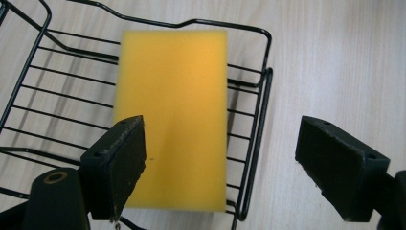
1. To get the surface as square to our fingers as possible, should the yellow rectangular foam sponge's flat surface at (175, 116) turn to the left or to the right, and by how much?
Turn it to the right by 3°
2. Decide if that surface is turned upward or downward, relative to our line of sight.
Upward
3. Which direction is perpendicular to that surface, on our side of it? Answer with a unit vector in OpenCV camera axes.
(-0.05, -0.19, -0.98)
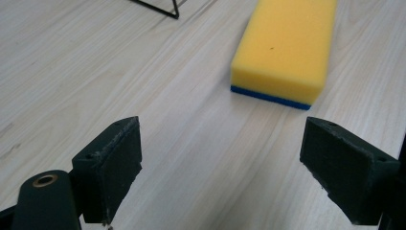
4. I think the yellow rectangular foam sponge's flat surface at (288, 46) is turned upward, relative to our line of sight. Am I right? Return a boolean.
True
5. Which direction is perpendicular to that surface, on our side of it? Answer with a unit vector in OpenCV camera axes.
(-0.09, -0.47, -0.88)
